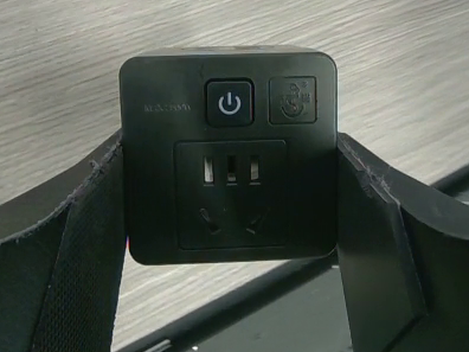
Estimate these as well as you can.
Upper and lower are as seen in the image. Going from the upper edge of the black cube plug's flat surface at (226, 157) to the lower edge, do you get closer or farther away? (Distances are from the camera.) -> Farther away
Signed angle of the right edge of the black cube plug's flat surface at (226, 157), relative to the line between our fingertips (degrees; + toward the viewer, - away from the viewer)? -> -2
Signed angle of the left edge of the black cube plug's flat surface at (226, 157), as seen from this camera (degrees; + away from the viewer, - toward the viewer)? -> -1
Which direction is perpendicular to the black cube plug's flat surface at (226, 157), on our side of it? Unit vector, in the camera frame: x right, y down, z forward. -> [0.03, 0.26, -0.97]
